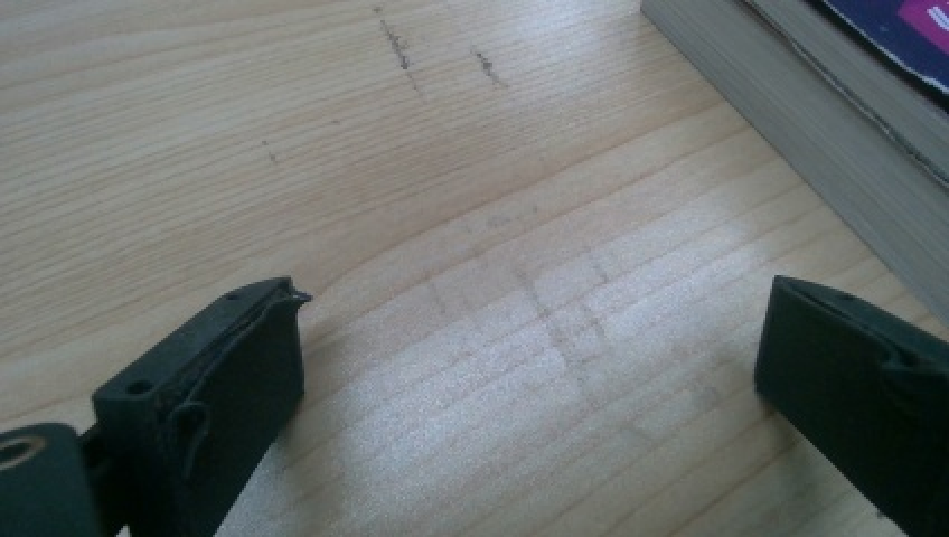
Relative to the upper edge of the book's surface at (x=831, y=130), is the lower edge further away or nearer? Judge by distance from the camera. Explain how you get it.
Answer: Normal (right, down, forward): (-0.90, 0.39, -0.18)
Result: Further away.
